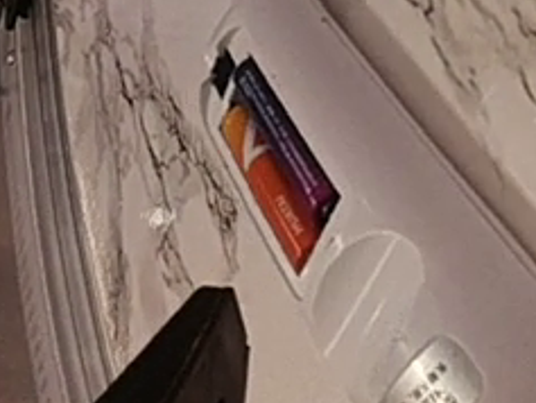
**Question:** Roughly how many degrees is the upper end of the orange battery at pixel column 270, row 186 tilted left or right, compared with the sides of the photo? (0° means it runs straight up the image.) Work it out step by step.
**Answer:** Ends: upper column 228, row 109; lower column 314, row 262
Result: left by 29°

